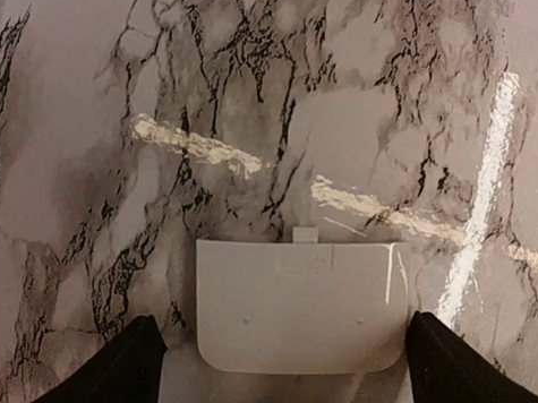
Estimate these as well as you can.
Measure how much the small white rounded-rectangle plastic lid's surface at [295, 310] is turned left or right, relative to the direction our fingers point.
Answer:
0°
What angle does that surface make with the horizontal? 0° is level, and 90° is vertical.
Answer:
3°
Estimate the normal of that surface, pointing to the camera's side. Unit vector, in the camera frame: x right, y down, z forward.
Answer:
(-0.04, 0.06, -1.00)
